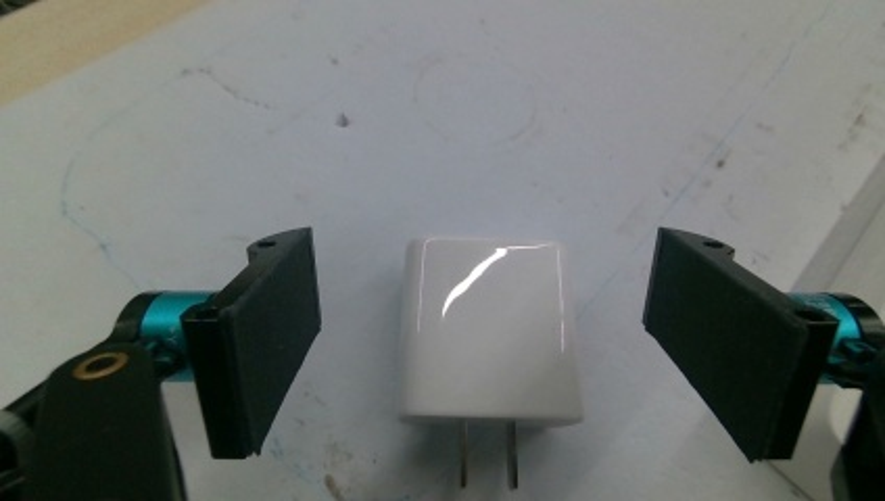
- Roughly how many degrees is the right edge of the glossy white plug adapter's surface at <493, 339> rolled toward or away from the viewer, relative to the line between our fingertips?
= Away by 1 deg.
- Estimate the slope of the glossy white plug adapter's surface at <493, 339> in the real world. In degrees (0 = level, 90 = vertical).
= 4 deg.
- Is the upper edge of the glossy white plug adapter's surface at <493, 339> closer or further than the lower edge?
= Further.
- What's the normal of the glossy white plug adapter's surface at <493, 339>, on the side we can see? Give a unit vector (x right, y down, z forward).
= [0.02, -0.42, -0.91]
